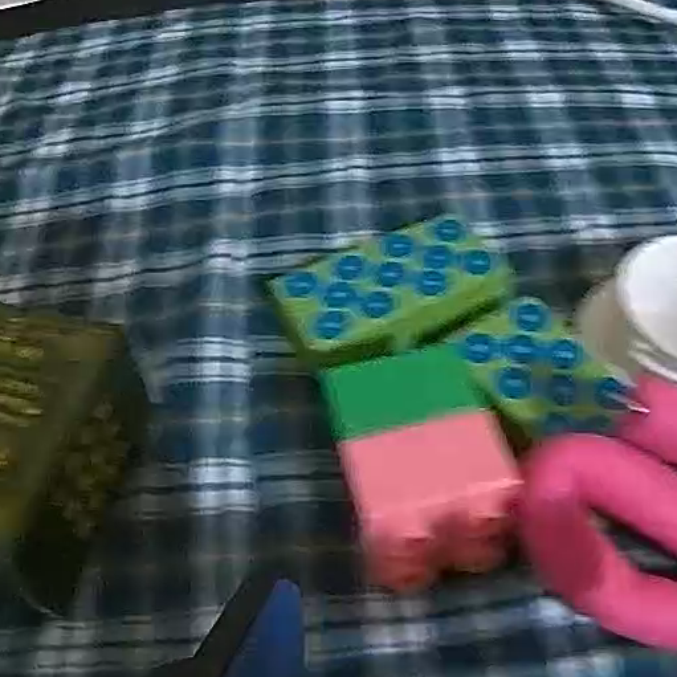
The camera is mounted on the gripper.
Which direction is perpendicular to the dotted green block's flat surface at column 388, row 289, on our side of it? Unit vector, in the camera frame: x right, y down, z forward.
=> [-0.07, -0.65, -0.76]
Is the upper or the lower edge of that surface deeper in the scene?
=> upper
